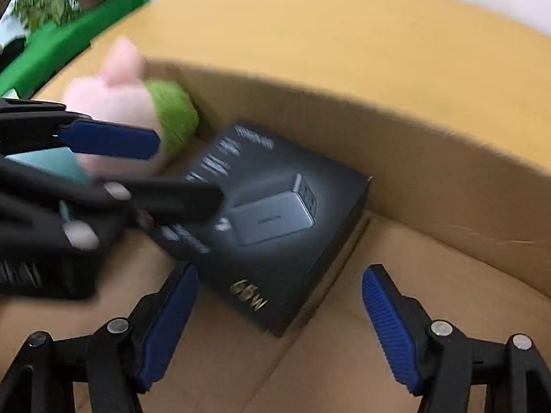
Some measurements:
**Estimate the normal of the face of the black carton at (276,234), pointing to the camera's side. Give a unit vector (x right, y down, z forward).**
[-0.12, -0.50, -0.86]

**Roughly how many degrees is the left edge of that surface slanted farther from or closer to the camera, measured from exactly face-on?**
farther by 8°

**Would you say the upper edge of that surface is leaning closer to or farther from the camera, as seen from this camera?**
farther

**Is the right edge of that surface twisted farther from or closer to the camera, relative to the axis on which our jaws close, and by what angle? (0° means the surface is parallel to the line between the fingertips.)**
closer by 7°

